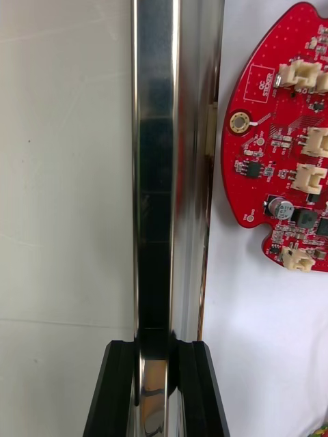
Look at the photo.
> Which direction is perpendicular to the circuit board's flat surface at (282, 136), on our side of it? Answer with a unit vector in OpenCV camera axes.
[-0.01, 0.33, -0.95]
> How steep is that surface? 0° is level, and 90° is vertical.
7°.
